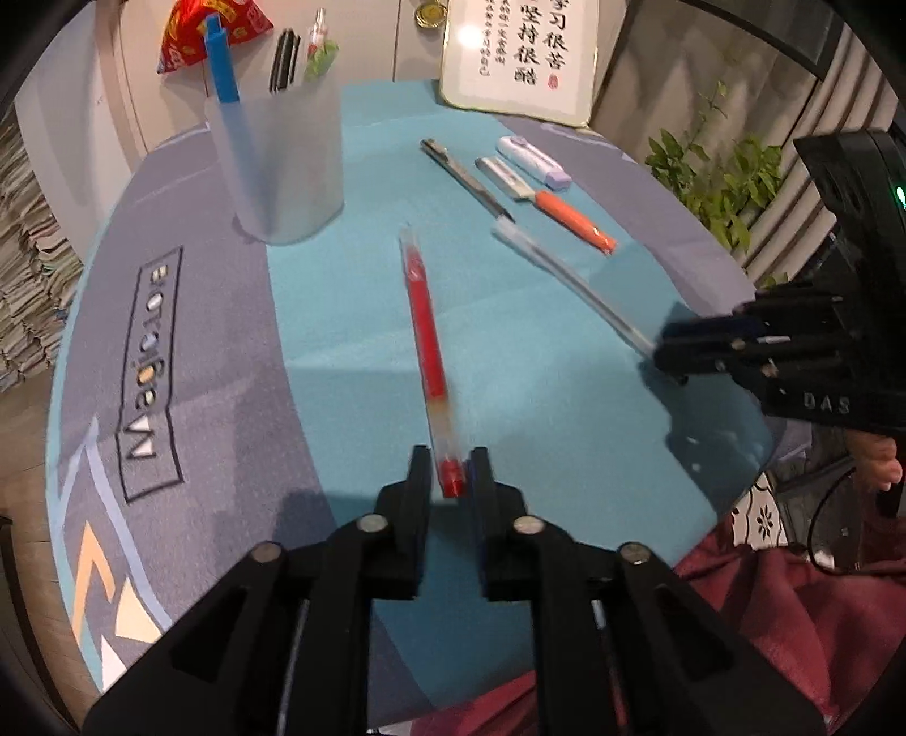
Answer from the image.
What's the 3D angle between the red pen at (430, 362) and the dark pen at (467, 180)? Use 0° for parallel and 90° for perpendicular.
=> 19 deg
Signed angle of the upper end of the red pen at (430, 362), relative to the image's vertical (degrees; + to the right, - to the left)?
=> -10
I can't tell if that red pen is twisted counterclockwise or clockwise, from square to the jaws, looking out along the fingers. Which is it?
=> counterclockwise
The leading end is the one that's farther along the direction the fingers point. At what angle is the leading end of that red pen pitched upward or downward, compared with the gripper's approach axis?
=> upward by 47 deg
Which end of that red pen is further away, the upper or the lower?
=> the upper end
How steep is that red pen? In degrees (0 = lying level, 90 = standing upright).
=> 0 deg
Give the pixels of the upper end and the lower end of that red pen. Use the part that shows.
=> (408, 227) and (455, 497)
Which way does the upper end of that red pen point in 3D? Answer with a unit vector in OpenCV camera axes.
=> x=-0.18, y=-0.87, z=0.45
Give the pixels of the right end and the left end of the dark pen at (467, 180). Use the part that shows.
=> (511, 223) and (422, 139)
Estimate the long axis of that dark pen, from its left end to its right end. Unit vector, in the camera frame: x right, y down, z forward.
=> x=0.49, y=0.80, z=-0.35
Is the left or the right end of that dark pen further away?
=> the left end
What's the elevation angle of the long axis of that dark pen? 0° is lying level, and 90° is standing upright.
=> 1 deg
